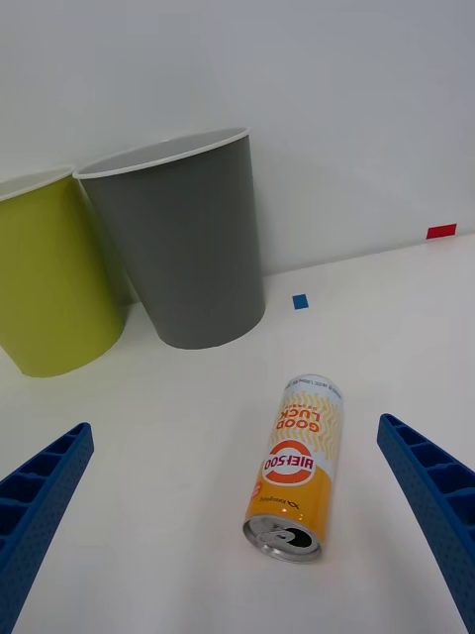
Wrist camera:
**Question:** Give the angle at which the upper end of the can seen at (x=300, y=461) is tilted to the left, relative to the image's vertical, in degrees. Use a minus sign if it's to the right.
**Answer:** -11

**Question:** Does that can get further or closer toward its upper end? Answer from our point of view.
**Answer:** Further

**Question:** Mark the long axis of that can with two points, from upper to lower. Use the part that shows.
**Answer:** (x=317, y=375) and (x=282, y=559)

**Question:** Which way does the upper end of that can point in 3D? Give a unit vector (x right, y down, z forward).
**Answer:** (0.28, -0.59, 0.76)

